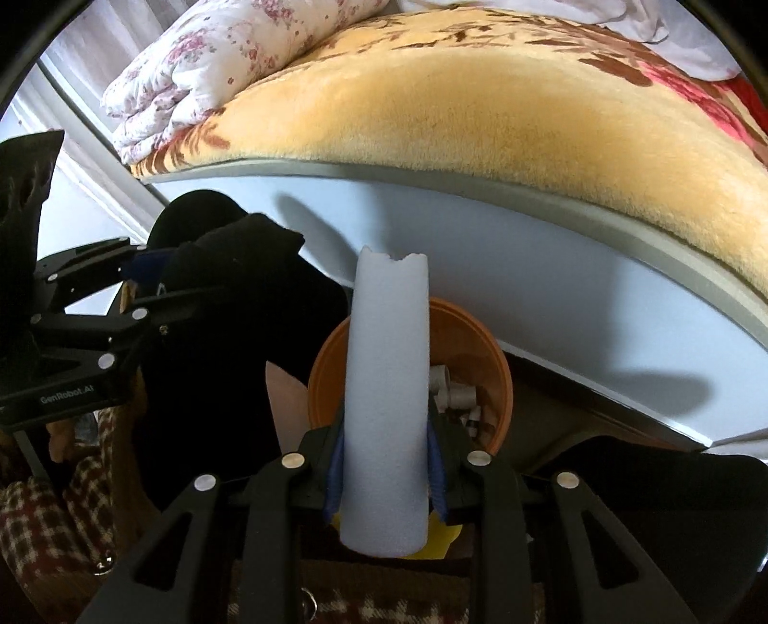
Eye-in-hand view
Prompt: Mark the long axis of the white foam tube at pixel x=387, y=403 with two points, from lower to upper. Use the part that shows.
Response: x=383, y=557 and x=390, y=247

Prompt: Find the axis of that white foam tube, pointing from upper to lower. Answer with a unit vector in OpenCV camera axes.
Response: [-0.03, 0.91, -0.41]

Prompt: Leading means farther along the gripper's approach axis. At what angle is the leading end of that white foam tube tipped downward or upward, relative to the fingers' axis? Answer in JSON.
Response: {"direction": "up", "degrees": 55}

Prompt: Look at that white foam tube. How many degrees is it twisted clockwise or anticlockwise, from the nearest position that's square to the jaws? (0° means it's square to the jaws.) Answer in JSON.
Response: {"direction": "clockwise", "degrees": 1}

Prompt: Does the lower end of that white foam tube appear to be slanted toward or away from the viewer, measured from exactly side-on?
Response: toward

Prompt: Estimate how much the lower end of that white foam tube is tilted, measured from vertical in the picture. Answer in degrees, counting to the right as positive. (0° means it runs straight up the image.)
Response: -1

